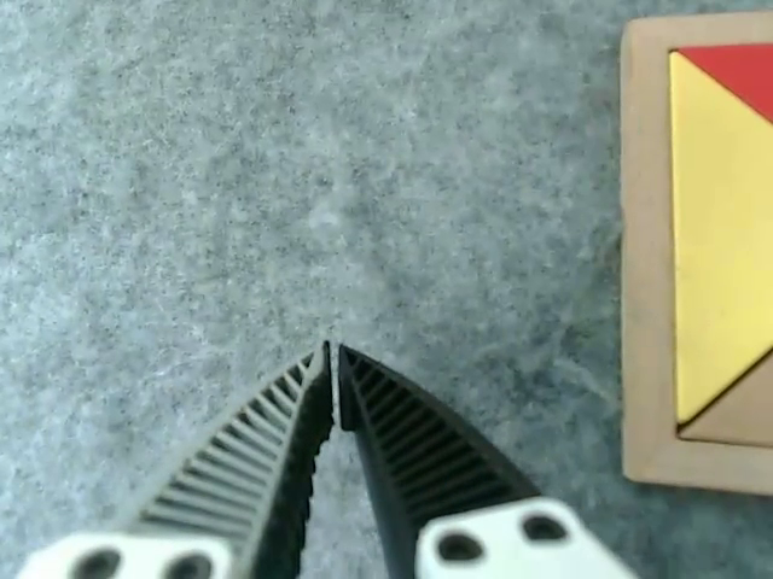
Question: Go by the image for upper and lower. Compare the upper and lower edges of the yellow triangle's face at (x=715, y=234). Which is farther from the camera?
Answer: The upper edge.

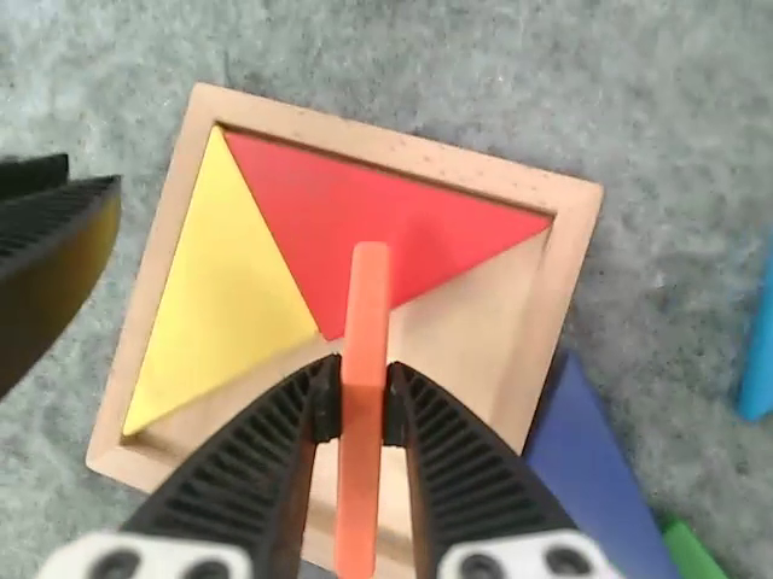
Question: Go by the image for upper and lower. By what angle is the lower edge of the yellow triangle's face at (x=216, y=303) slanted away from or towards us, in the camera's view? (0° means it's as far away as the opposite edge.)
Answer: 0 deg.

